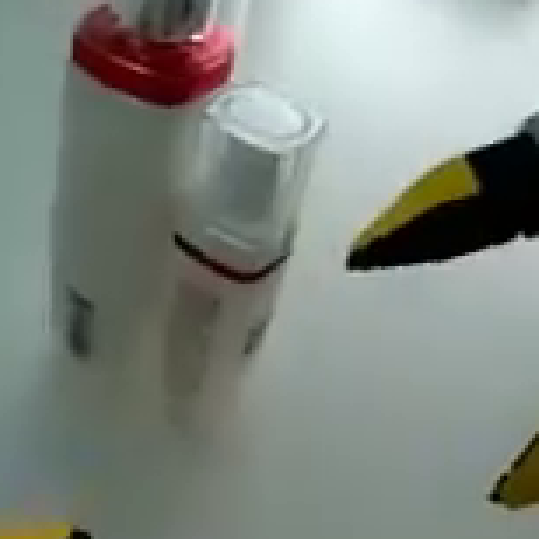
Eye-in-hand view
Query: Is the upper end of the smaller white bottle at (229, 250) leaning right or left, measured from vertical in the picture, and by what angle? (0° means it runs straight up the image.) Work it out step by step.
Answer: Ends: upper (268, 87); lower (194, 414)
Result: right by 13°
